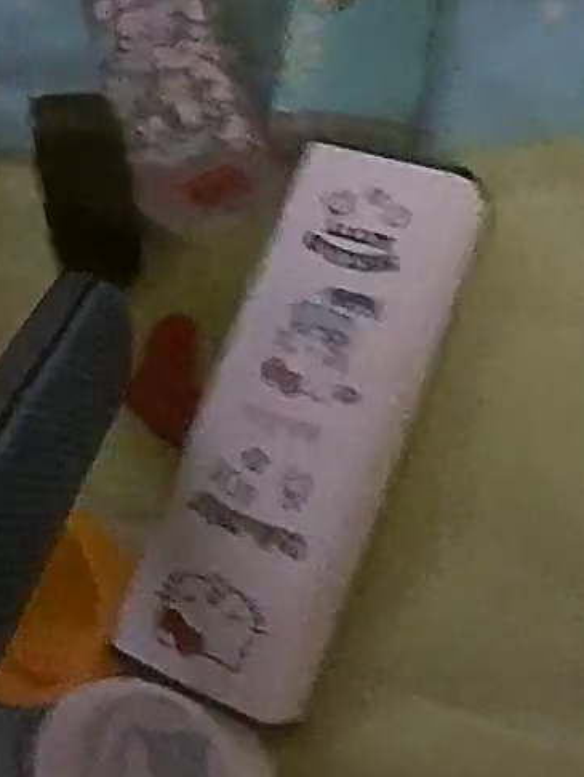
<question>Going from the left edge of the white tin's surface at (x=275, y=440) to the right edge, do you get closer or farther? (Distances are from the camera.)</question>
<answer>Closer</answer>
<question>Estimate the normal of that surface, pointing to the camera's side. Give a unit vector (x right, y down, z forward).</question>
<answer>x=-0.33, y=-0.20, z=-0.92</answer>
